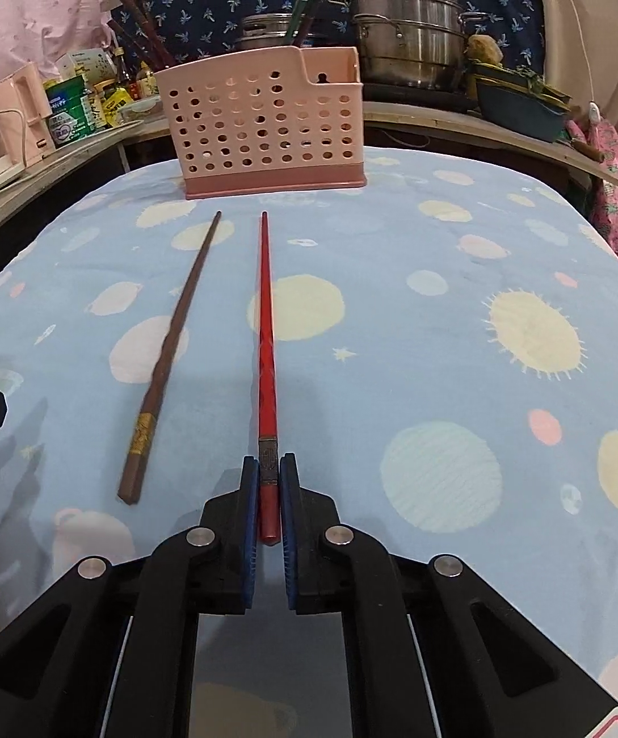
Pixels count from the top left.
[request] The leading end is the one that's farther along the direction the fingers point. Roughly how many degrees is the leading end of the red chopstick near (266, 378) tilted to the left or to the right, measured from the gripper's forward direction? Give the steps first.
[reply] Ends: upper (264, 212); lower (269, 545)
Axis, lower to upper (right, down, forward): x=-0.09, y=-0.75, z=0.66
Fingers: x=-0.11, y=-0.22, z=0.97
Result: 1° left.
